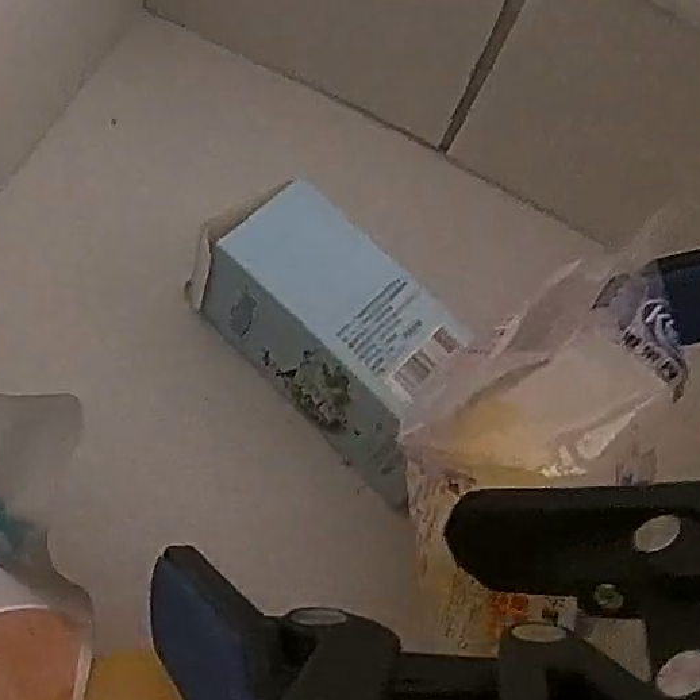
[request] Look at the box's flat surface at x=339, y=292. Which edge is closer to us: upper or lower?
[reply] Lower
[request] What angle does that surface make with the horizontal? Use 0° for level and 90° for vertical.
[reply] 1°
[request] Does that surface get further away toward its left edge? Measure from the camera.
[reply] No
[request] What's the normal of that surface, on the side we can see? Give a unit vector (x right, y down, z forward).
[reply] (0.27, -0.48, -0.84)
